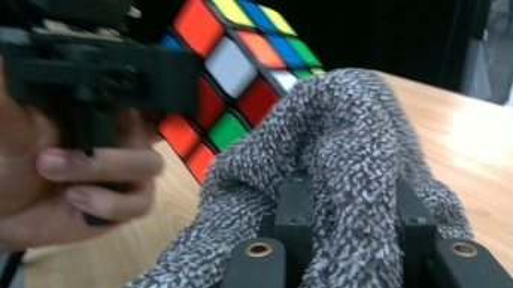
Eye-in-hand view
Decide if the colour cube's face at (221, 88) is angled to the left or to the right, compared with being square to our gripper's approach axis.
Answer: to the left
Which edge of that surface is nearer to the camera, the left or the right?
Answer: the right edge
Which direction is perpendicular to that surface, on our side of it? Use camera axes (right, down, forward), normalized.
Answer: [-0.48, 0.18, -0.86]
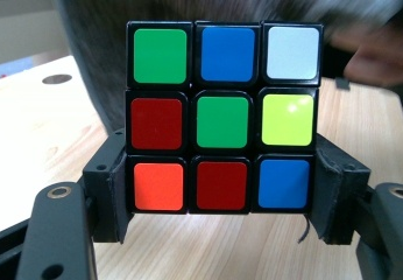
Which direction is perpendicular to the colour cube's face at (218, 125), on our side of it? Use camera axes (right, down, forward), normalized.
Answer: [0.04, 0.15, -0.99]
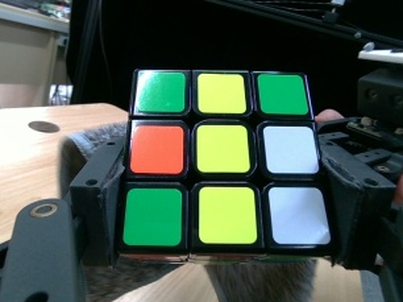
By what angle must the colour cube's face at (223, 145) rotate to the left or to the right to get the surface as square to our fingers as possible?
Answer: turn it 2 degrees to the right
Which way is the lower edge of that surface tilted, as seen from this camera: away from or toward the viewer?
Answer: toward the viewer
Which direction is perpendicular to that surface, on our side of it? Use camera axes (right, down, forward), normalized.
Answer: [0.02, -0.39, -0.92]
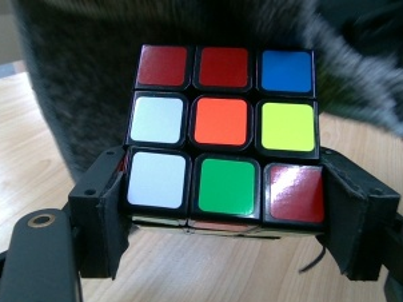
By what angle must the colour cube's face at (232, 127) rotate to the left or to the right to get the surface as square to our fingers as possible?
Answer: turn it 5 degrees to the right
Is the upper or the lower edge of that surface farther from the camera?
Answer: the upper edge
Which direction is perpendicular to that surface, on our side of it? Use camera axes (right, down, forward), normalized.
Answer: [-0.03, -0.28, -0.96]
